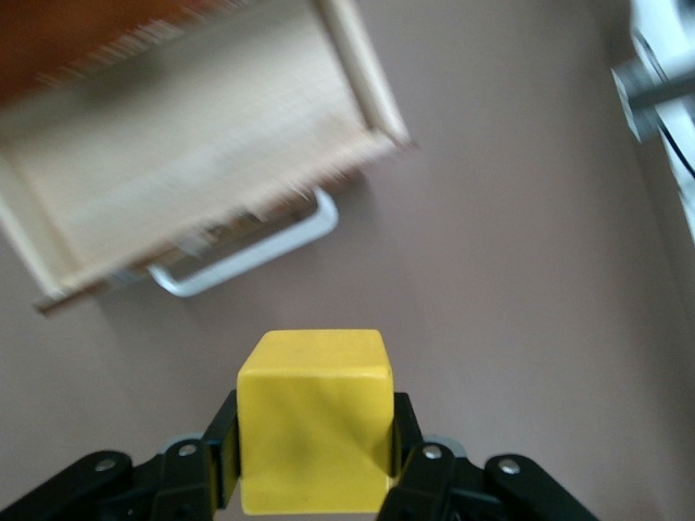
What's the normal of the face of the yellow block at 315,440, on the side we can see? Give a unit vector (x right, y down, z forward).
x=-0.01, y=0.07, z=-1.00
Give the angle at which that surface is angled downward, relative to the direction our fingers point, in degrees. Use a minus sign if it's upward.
-2
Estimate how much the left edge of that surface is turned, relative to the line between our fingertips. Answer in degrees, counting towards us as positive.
0
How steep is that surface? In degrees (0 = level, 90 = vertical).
7 degrees.
